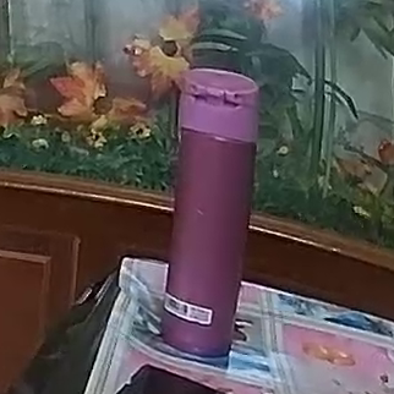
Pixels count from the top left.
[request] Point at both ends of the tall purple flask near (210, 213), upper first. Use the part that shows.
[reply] (219, 70) and (190, 355)
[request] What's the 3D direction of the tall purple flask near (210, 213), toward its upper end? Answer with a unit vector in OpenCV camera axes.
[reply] x=0.15, y=-0.98, z=-0.10
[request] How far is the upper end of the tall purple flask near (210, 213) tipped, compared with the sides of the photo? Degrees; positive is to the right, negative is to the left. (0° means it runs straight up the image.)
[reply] 6
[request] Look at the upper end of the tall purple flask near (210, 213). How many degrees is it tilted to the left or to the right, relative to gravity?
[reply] to the left by 4°
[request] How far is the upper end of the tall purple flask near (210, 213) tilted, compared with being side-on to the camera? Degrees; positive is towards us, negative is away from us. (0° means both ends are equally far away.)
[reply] 7
